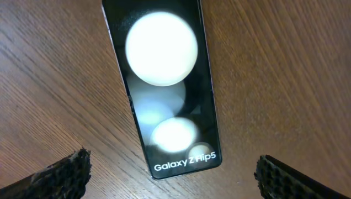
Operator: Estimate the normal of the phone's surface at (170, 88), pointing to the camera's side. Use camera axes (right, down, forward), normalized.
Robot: x=0.08, y=0.26, z=-0.96
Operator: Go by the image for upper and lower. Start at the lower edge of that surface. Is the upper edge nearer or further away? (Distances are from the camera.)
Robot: Nearer.
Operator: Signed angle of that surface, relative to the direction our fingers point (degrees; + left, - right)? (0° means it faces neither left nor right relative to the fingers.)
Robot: -5
